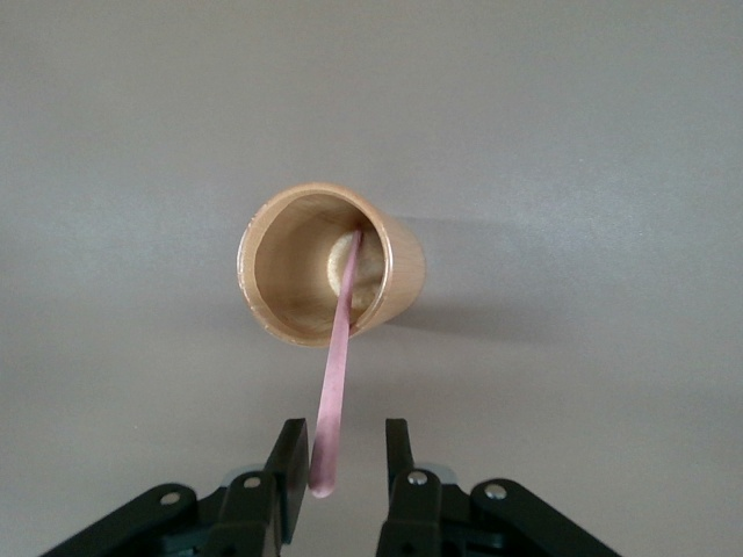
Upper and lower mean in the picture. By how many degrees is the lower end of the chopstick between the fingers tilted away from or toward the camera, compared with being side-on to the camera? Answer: toward the camera by 63°
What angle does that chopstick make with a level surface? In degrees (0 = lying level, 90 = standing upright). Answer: 64°
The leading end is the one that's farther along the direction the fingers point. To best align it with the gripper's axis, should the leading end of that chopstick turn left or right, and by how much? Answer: turn it left by 1°
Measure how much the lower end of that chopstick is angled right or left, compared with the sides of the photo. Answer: left by 8°
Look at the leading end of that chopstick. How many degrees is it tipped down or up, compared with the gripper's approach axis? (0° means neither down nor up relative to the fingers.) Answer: up by 17°
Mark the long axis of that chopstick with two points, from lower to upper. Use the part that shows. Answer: column 319, row 497 and column 354, row 230
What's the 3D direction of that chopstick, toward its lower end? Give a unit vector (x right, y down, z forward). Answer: x=-0.01, y=0.40, z=-0.91
